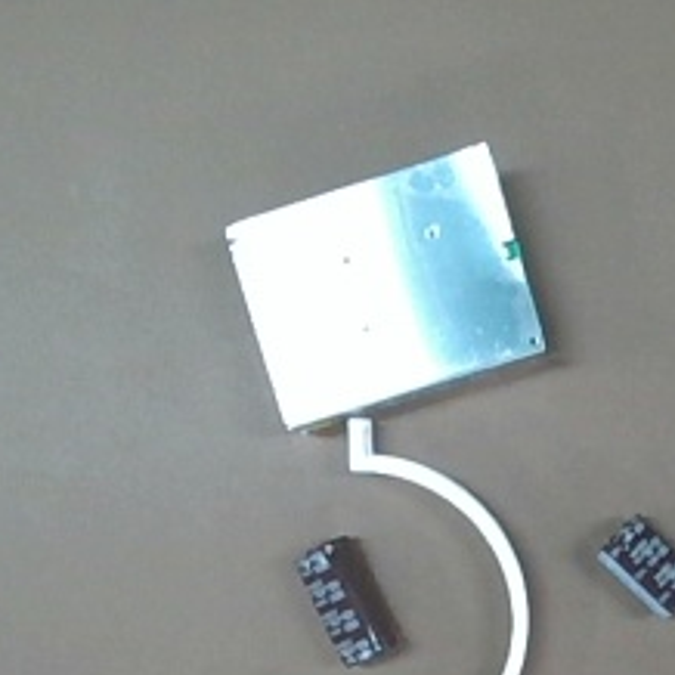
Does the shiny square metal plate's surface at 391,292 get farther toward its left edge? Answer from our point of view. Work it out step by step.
Normal (right, down, forward): [-0.19, -0.10, -0.98]
Result: yes
